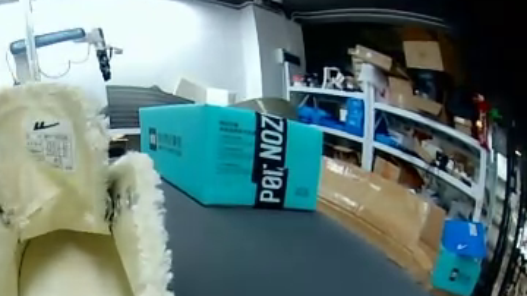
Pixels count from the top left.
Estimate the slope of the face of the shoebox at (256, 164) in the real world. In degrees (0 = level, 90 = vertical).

89 degrees.

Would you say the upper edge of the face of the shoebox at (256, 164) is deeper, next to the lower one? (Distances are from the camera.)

No.

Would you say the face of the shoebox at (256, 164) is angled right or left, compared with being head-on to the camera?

Right.

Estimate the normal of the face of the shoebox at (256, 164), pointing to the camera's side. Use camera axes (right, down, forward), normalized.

x=0.58, y=0.14, z=-0.81

